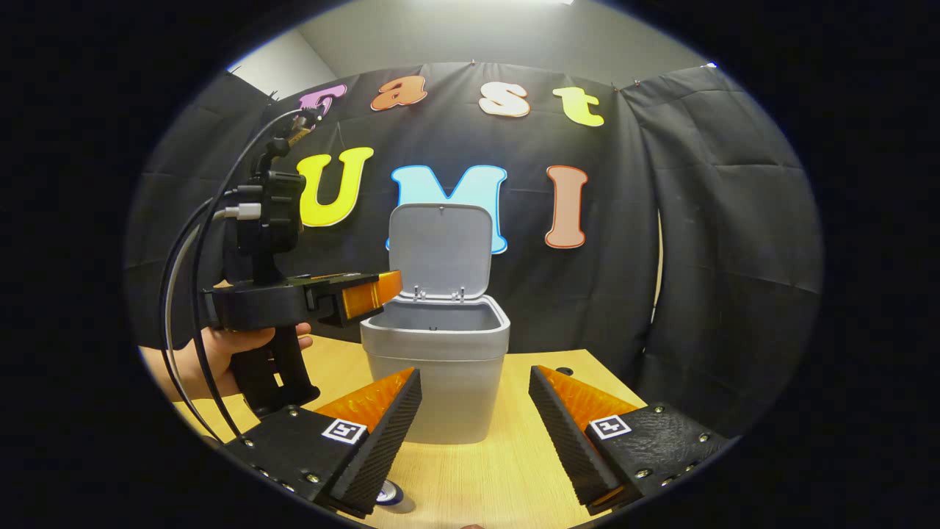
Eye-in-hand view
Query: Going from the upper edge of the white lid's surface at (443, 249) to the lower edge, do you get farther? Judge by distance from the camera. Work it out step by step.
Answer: Normal (right, down, forward): (0.12, 0.23, -0.97)
Result: Yes
